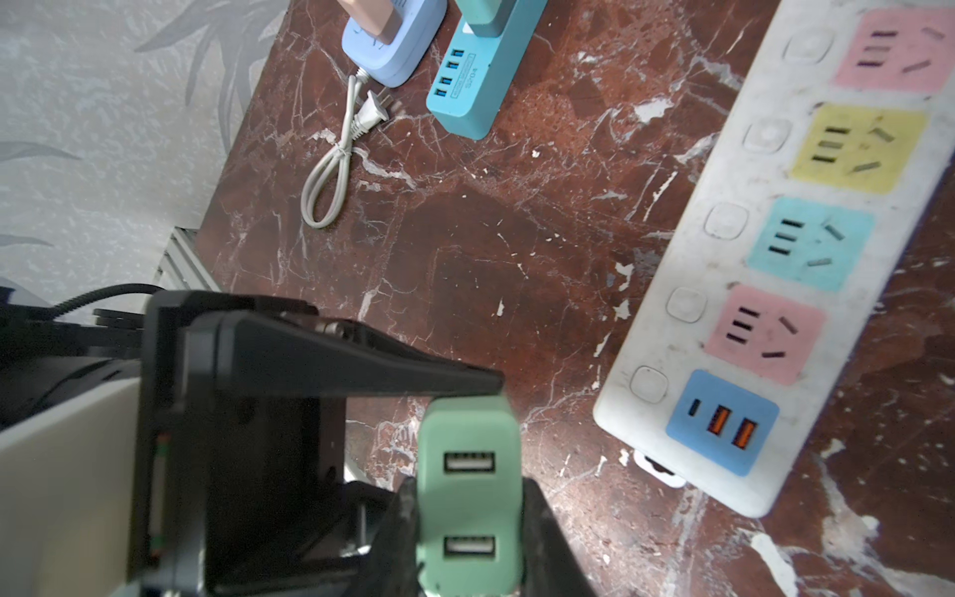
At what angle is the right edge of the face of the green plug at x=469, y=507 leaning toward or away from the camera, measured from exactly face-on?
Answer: 1° away from the camera.
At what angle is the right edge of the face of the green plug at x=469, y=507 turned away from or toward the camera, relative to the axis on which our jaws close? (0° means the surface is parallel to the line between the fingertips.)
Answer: 0°.
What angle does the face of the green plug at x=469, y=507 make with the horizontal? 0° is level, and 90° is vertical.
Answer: 31°.
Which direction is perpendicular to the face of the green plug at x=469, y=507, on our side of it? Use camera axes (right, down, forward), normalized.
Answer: (0.05, -0.09, -0.99)
